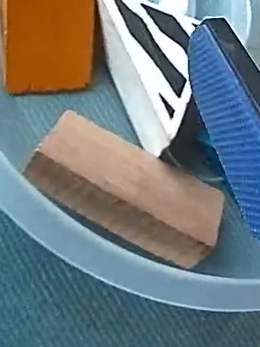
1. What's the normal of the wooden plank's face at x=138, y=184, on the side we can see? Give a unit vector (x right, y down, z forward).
x=0.46, y=-0.60, z=-0.65
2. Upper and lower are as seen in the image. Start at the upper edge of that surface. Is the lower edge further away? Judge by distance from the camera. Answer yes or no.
no
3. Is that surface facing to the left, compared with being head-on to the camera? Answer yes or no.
no
